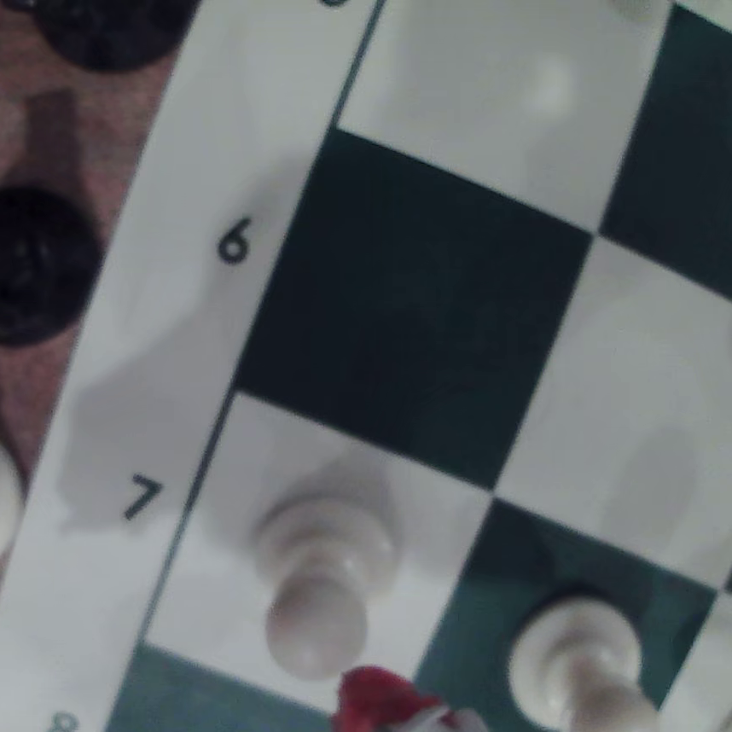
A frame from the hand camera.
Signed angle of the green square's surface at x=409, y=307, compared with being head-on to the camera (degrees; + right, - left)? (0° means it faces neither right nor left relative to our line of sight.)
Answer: 3
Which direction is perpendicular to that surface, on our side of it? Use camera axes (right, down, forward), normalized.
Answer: [0.01, 0.12, -0.99]
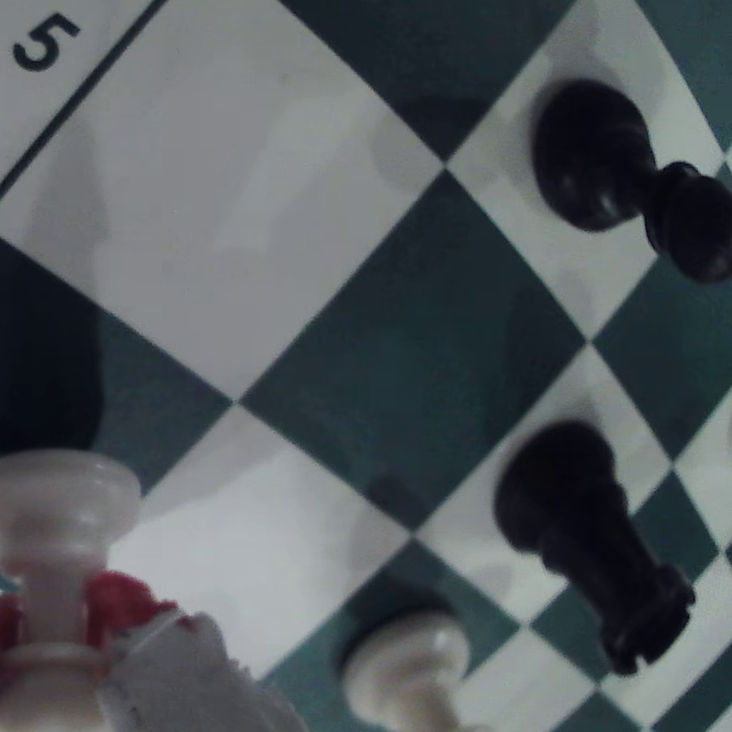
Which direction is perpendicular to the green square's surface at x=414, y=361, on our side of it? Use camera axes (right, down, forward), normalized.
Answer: [0.38, 0.49, -0.78]
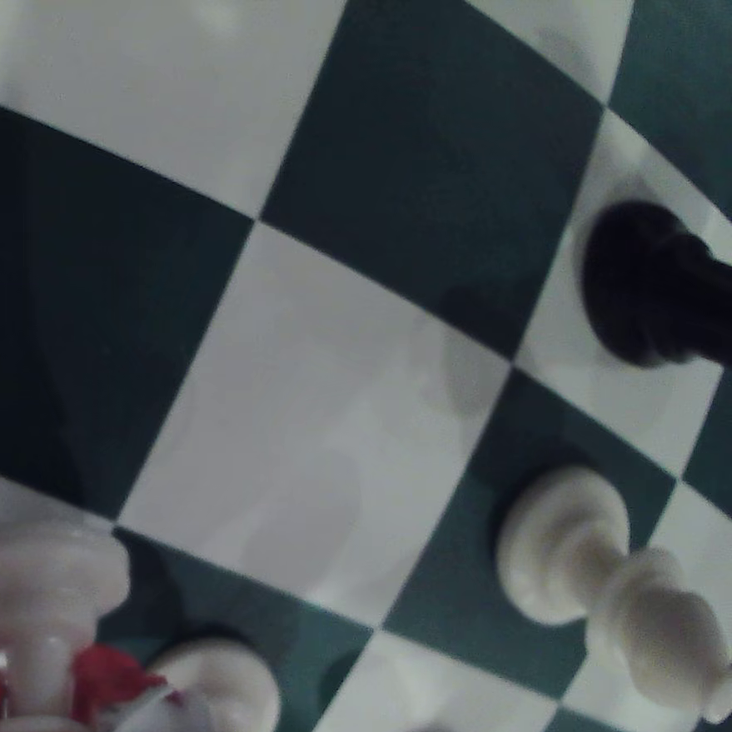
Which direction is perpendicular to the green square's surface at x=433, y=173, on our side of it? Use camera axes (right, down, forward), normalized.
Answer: [0.35, 0.23, -0.91]
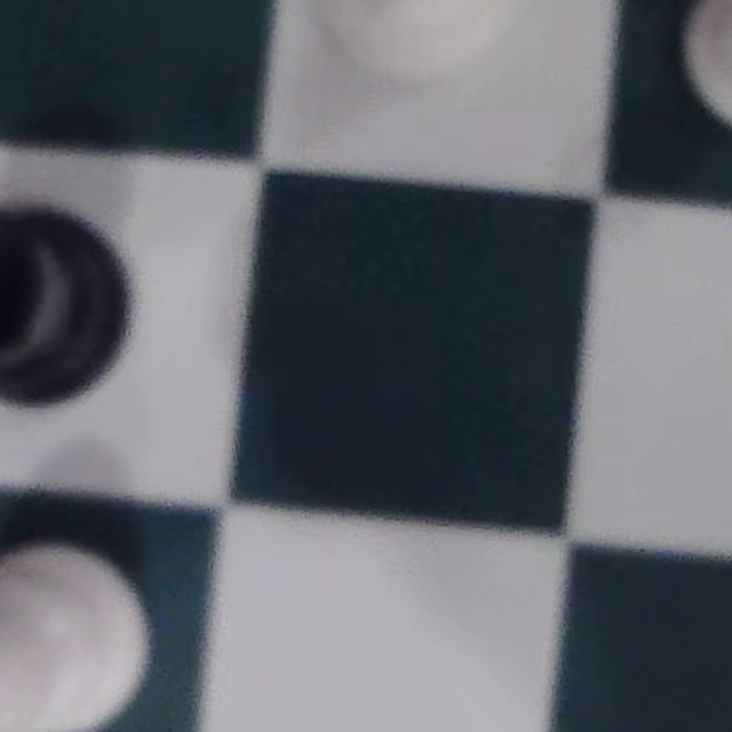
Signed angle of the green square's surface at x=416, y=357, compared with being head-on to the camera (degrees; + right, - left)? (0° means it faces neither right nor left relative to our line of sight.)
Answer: -2
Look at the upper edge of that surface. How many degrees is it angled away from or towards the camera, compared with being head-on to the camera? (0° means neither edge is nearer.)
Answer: away from the camera by 5°
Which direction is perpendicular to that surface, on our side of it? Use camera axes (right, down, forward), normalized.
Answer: [-0.05, -0.09, -0.99]
